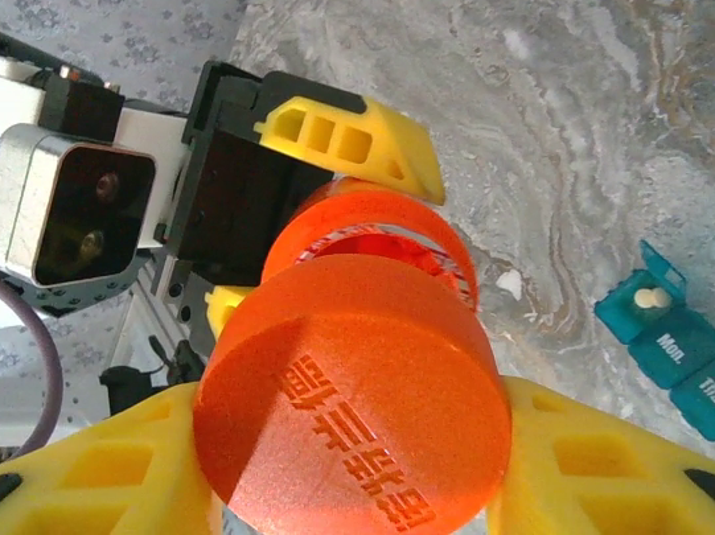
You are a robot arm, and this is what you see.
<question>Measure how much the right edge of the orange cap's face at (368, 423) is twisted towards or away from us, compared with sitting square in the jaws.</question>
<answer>4° towards</answer>
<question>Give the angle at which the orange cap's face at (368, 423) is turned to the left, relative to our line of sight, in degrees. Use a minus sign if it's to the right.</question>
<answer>2</answer>
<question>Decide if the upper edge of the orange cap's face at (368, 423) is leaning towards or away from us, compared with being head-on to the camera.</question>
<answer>towards</answer>
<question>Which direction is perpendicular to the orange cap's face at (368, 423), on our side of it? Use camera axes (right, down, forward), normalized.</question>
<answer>(-0.04, 0.43, -0.90)</answer>
